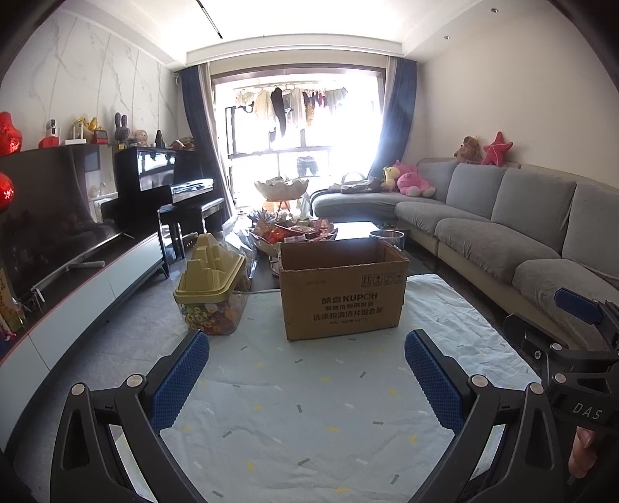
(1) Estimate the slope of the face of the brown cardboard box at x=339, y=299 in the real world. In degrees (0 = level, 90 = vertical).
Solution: 90 degrees.
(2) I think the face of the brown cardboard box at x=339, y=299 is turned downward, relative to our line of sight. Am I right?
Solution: Yep.
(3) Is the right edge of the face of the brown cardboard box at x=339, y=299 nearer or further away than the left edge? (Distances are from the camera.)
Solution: Further away.
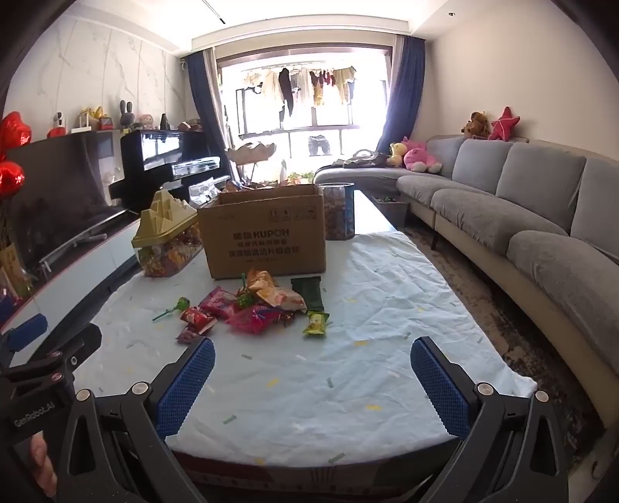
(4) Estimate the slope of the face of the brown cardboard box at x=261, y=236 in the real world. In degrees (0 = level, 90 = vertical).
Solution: 89 degrees.
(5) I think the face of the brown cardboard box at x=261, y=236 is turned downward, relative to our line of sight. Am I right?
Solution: Yep.
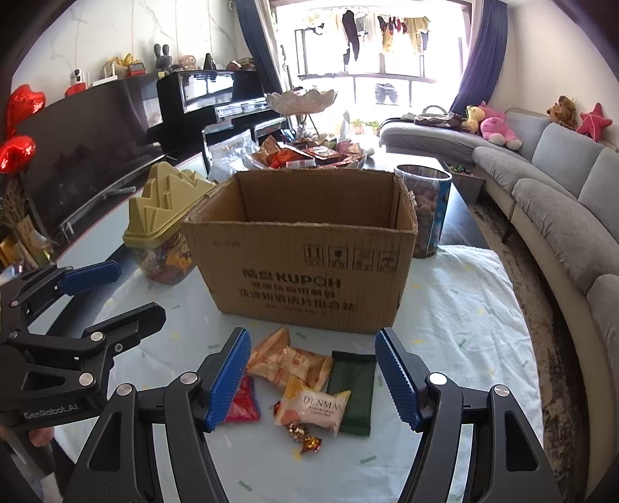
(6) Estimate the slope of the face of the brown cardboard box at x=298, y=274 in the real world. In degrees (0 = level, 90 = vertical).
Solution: 88 degrees.
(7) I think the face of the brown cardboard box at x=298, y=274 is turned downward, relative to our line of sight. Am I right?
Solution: Yep.
